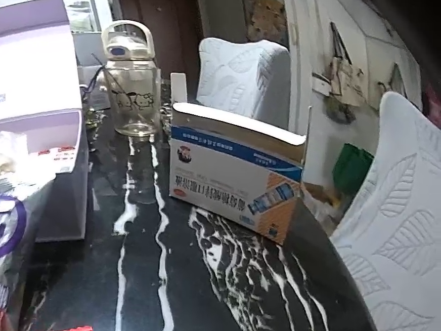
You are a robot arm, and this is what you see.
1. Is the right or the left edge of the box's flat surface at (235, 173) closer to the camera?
right
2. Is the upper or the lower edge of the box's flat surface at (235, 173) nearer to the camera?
upper
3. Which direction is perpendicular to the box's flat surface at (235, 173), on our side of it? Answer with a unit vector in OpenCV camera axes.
(-0.35, 0.24, -0.91)
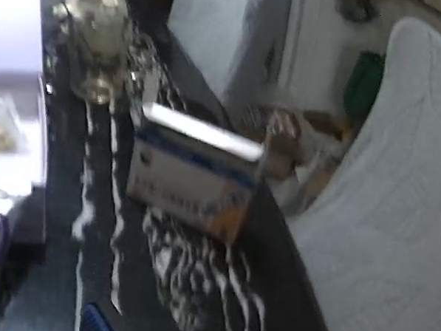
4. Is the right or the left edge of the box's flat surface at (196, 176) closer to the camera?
right
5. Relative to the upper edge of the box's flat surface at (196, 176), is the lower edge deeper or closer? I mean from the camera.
deeper
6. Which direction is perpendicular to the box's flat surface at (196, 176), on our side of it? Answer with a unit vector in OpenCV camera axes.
(-0.32, 0.38, -0.87)
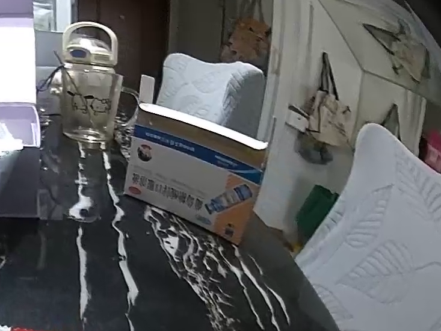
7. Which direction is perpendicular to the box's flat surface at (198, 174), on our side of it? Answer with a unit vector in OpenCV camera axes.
(-0.23, 0.10, -0.97)
